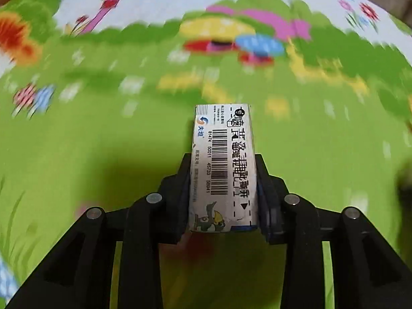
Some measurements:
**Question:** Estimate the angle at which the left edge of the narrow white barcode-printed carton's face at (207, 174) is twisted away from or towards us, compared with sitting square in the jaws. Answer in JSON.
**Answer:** {"direction": "away", "degrees": 7}

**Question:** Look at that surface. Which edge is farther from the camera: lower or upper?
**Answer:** upper

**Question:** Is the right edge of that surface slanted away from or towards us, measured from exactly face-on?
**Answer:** towards

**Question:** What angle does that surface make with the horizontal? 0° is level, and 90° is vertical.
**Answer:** 13°

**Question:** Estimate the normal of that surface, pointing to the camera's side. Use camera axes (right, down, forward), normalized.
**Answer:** (-0.17, -0.46, -0.87)

